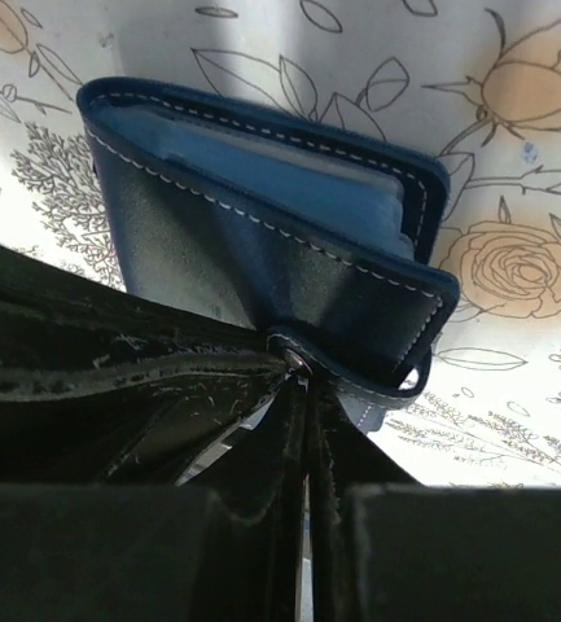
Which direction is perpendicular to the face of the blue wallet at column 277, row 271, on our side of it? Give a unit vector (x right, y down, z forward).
(-0.46, 0.71, -0.54)
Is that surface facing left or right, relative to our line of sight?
left
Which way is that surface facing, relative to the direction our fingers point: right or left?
left
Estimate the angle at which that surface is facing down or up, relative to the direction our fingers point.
2° down
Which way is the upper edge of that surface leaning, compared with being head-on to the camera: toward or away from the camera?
toward the camera
